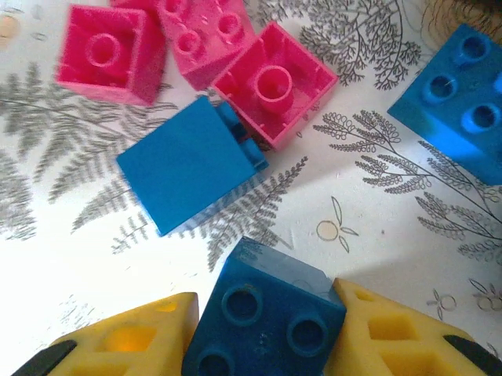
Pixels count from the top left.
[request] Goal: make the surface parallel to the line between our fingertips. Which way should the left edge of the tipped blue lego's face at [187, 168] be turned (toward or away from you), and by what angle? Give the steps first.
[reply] Normal (right, down, forward): (-0.14, -0.06, -0.99)
Line between the fingertips: (1.00, -0.02, -0.01)
Result: Turn it 8° toward me.
